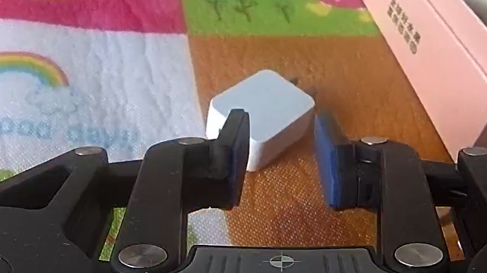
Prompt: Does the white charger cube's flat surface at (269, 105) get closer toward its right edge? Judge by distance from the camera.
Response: nope

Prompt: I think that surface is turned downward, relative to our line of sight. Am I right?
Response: nope

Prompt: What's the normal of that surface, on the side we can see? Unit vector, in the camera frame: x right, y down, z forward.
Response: (0.16, -0.65, -0.74)

